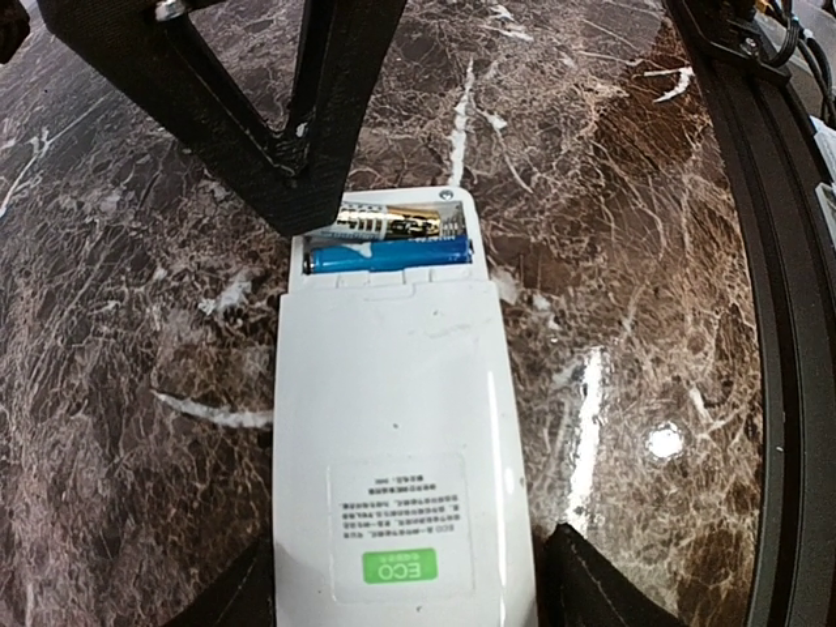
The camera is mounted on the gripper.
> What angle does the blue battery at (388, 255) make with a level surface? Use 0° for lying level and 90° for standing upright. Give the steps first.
Ends: right (470, 250); left (305, 261)
Axis, left to right (right, down, forward): x=1.00, y=-0.06, z=0.02
Up: x=-0.01, y=-0.44, z=-0.90
Result: 0 degrees
